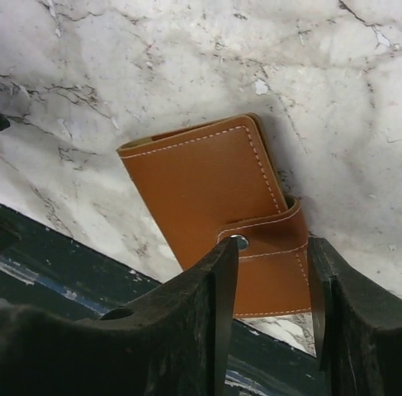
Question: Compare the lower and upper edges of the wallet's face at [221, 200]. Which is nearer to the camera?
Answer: upper

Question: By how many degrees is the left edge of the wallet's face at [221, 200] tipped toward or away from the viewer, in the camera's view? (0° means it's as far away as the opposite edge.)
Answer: away by 27°

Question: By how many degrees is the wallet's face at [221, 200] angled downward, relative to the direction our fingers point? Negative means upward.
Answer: -20

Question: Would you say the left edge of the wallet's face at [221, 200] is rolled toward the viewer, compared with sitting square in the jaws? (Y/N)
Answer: N

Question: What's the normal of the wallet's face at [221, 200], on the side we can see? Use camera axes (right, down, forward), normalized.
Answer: x=-0.44, y=0.48, z=-0.75

